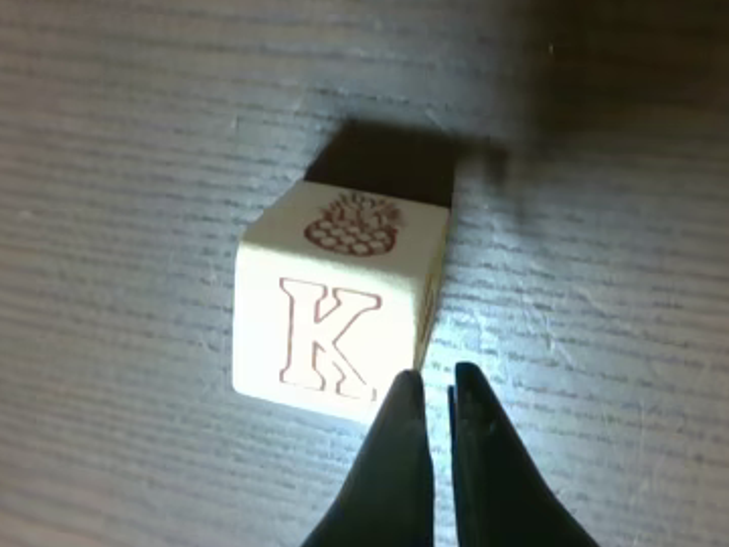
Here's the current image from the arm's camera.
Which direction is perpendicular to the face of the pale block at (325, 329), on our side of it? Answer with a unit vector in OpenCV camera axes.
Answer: (-0.29, 0.36, -0.89)
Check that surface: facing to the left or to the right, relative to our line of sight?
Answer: To the left
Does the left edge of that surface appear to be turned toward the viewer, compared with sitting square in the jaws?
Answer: Nope
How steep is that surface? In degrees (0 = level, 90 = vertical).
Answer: 5 deg
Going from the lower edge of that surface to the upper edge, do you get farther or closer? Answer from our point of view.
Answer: Closer
